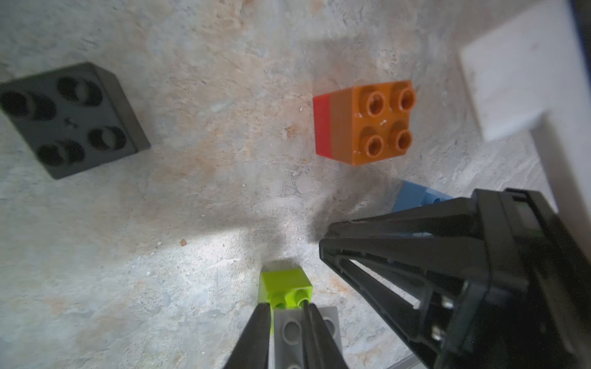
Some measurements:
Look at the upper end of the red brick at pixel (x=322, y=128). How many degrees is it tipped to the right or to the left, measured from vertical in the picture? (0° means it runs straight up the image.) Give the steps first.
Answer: Ends: upper (x=321, y=94); lower (x=324, y=159)
Result: 2 degrees left
